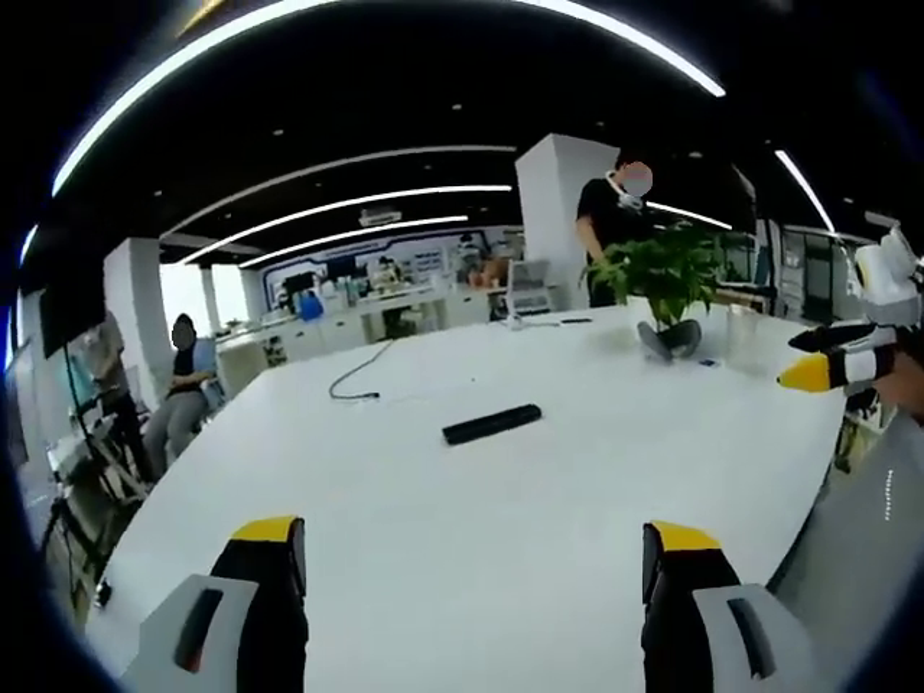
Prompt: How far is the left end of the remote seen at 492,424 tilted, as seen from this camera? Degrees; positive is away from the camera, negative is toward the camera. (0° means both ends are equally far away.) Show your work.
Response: Ends: left 443,437; right 541,410
Axis, right to left (right, down, forward): (-0.95, 0.19, -0.22)
Result: -16

